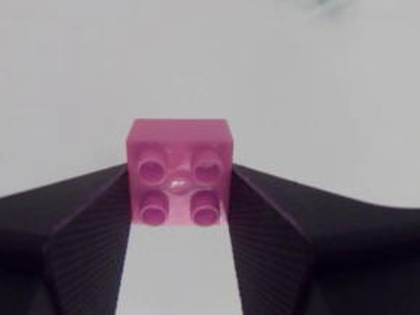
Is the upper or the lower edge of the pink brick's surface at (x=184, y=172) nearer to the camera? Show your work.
Normal (right, down, forward): x=0.09, y=0.35, z=-0.93
Result: Upper.

